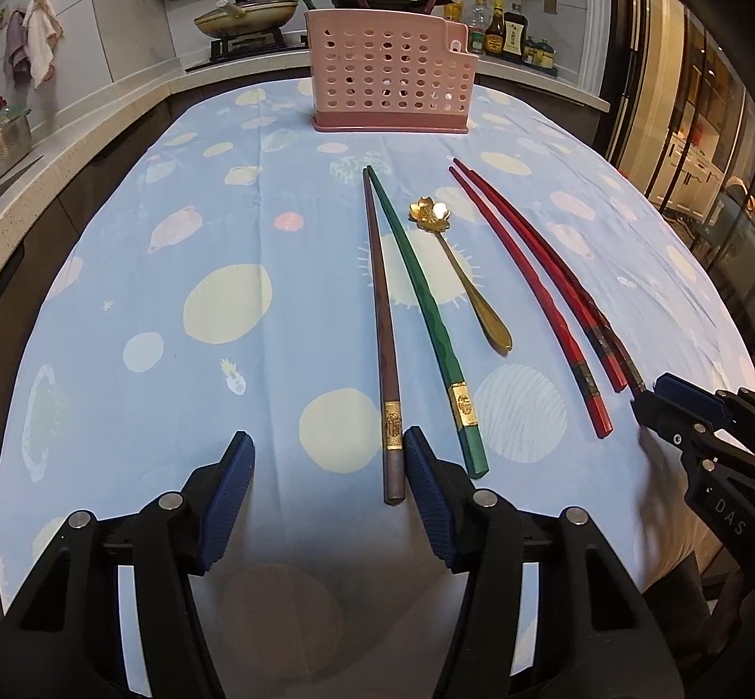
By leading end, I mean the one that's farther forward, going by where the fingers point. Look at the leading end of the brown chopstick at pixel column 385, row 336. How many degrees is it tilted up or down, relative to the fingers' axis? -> up by 41 degrees
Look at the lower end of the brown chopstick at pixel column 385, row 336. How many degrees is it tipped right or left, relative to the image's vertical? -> right by 5 degrees
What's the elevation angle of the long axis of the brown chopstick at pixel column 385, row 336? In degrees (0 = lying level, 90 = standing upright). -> 1 degree
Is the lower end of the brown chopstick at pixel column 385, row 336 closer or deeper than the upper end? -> closer
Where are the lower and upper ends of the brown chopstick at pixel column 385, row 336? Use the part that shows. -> column 394, row 504 and column 364, row 169
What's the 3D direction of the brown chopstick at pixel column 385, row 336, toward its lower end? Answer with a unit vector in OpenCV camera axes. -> x=0.06, y=0.83, z=-0.55
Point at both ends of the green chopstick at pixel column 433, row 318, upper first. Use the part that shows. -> column 367, row 165 and column 480, row 477
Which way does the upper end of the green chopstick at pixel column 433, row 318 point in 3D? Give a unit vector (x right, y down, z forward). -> x=-0.18, y=-0.82, z=0.54
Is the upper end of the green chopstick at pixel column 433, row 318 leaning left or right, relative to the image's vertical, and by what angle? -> left by 20 degrees
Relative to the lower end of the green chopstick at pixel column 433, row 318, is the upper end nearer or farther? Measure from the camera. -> farther
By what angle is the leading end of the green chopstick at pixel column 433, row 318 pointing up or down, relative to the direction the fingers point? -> up by 40 degrees
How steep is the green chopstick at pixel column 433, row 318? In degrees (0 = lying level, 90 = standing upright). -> 1 degree
